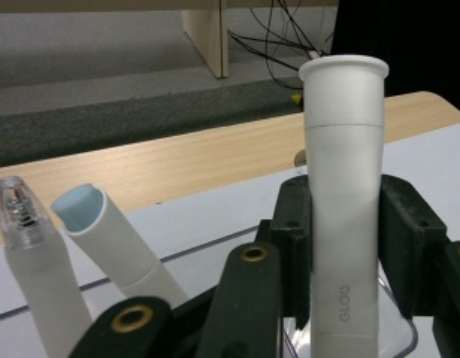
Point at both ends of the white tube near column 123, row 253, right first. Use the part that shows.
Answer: column 178, row 307 and column 63, row 194
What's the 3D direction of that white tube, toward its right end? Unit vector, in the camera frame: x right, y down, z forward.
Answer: [0.48, 0.77, 0.42]
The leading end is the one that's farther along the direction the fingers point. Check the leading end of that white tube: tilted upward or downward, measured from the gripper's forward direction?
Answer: downward
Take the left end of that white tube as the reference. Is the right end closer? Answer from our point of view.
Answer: no
